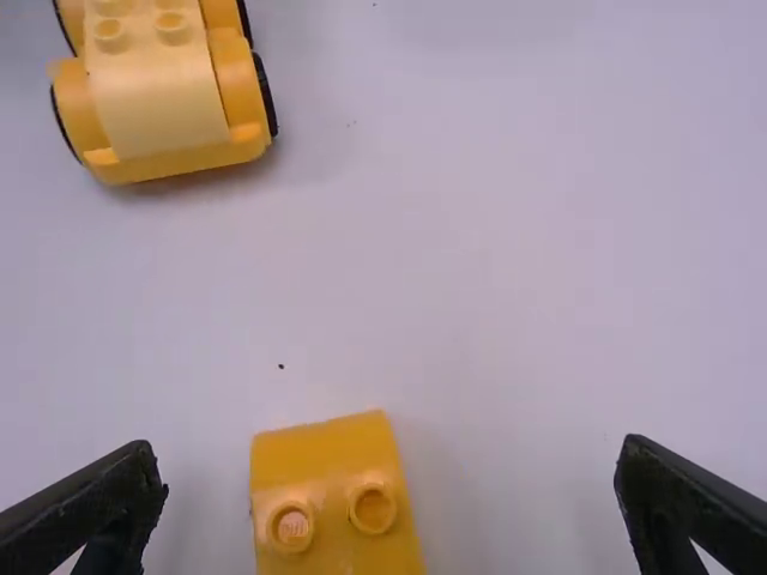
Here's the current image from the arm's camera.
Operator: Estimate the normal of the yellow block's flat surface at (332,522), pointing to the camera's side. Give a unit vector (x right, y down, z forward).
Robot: [0.04, -0.45, -0.89]
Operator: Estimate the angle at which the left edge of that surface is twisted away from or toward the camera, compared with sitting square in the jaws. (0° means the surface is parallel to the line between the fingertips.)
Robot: 3 deg toward the camera
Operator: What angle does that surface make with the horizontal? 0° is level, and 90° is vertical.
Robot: 2 deg
